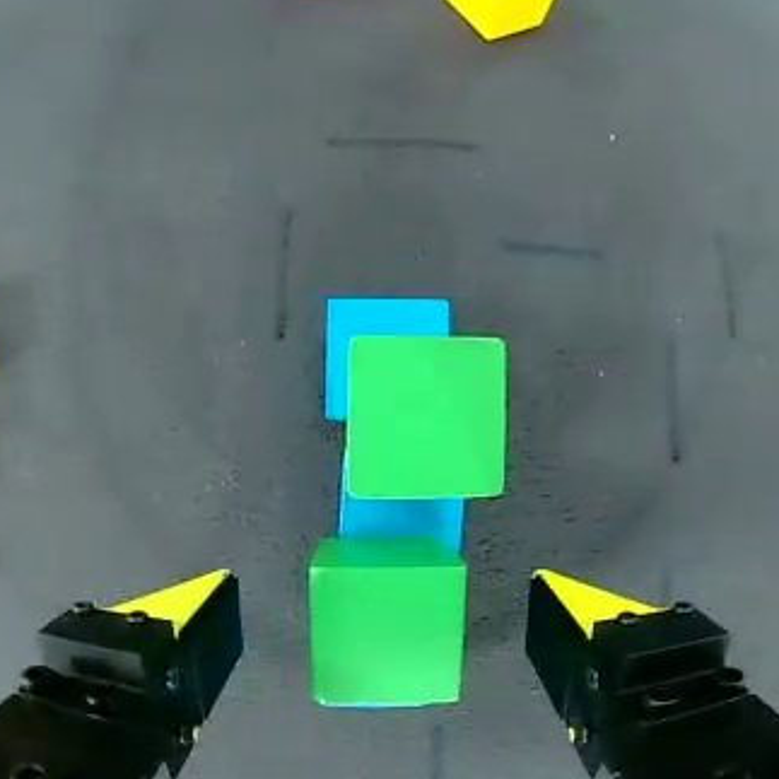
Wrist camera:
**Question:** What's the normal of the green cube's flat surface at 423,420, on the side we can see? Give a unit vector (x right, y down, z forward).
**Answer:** (0.05, -0.05, -1.00)

